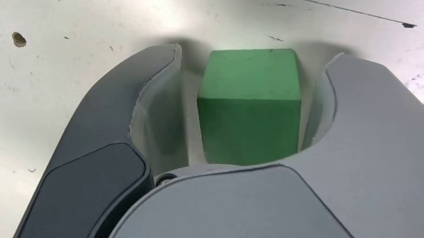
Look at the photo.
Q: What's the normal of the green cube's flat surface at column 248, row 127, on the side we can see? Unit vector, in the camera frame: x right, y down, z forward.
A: (-0.17, 0.60, -0.78)
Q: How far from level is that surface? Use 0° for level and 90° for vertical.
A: 4 degrees
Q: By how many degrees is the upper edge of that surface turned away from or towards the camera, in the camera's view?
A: 38 degrees towards the camera
